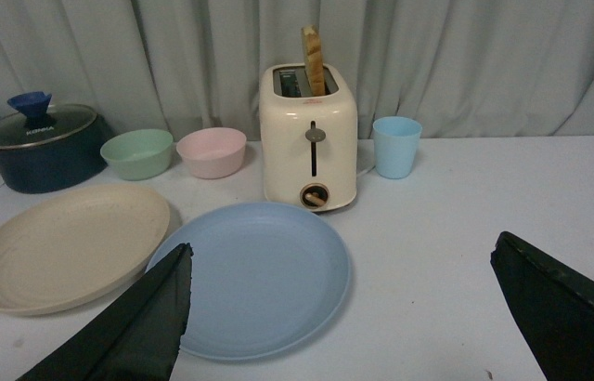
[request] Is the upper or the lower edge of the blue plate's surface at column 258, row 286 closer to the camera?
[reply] lower
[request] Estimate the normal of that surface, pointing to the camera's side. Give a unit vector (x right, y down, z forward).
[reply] x=-0.03, y=-0.82, z=-0.57
